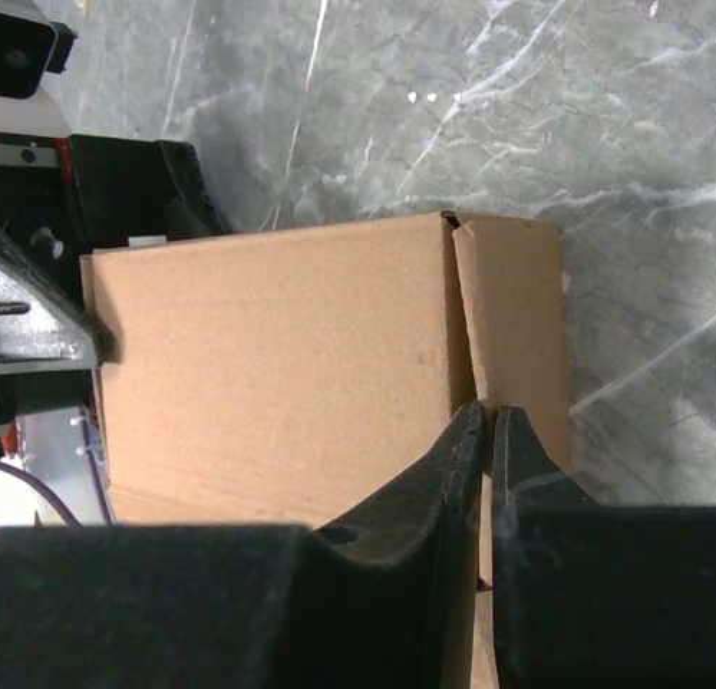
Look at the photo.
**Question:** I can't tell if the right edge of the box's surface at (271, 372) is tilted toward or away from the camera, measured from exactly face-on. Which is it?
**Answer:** Toward

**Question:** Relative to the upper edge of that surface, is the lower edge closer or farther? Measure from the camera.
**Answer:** Farther

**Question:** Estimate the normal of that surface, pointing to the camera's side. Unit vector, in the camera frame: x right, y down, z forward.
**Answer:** [-0.72, 0.11, -0.68]

